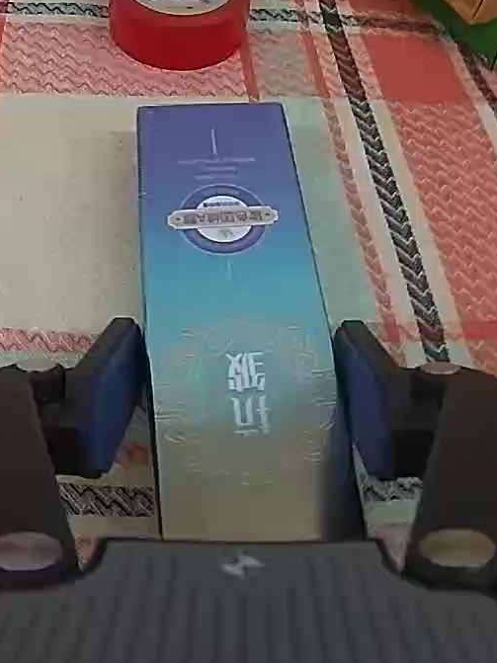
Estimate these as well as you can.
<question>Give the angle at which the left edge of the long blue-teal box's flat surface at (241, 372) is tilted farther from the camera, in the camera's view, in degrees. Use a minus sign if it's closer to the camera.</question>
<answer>-4</answer>
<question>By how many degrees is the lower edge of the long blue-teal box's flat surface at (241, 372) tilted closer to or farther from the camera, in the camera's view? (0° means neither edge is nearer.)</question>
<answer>Closer by 27 degrees</answer>
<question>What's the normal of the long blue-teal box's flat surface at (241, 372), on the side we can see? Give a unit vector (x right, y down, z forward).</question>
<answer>[0.07, -0.51, -0.86]</answer>
